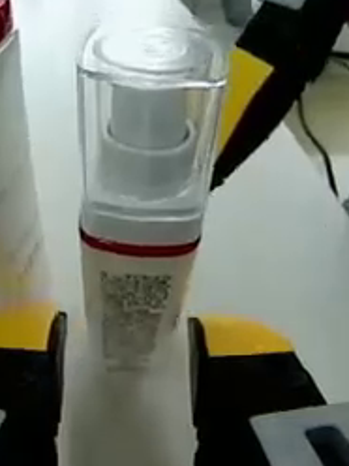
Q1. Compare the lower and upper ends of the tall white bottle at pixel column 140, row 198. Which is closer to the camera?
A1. upper

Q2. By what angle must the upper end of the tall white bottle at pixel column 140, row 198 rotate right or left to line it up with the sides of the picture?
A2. turn it 5° left

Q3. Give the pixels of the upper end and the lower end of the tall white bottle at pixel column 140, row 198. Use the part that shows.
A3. column 152, row 25 and column 125, row 368

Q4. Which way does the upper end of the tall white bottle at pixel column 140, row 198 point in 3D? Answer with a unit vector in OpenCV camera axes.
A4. x=0.11, y=-0.70, z=-0.71

